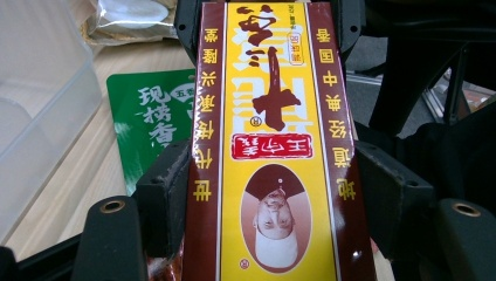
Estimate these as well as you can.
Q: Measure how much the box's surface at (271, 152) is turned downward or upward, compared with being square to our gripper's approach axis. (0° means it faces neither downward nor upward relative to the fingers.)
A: Up by 38°
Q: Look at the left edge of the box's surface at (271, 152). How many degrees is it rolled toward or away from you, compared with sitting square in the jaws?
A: 0°
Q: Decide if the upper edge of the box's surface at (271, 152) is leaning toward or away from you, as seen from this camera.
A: Away
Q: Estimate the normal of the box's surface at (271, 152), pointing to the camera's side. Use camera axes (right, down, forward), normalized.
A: x=0.00, y=-0.34, z=-0.94
